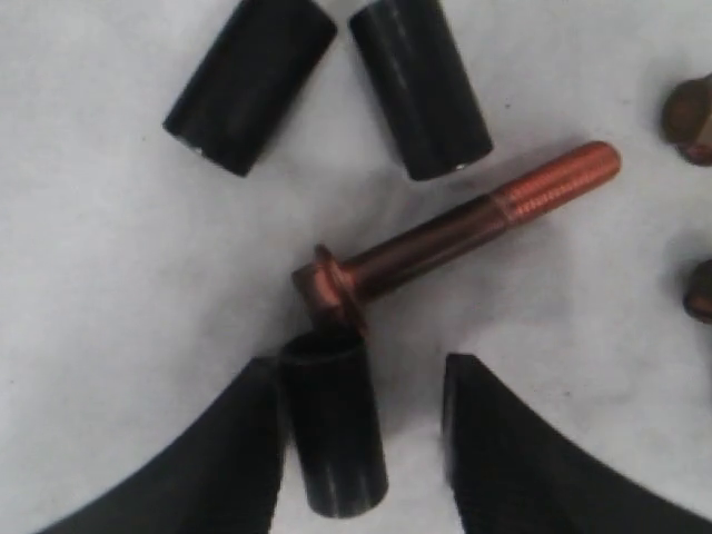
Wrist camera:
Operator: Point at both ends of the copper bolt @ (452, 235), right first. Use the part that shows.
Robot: (618, 154) and (306, 308)
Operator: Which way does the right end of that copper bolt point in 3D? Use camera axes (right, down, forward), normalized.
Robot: [0.89, -0.44, 0.13]
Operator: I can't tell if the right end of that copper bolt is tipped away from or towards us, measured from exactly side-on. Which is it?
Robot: Away.
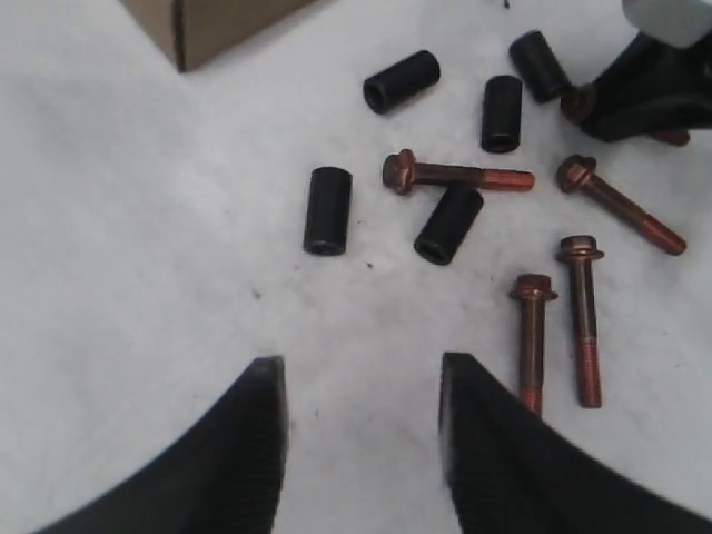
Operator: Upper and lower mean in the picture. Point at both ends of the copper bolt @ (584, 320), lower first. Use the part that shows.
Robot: (591, 408) and (578, 235)
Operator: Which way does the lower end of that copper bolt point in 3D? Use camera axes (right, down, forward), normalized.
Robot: [0.01, 0.99, -0.12]
